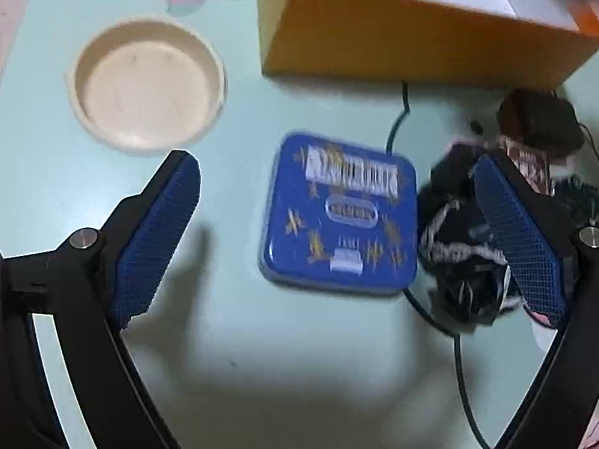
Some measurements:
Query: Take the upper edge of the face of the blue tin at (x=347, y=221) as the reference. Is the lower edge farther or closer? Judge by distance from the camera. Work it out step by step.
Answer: Normal (right, down, forward): [0.24, -0.25, -0.94]
Result: Closer.
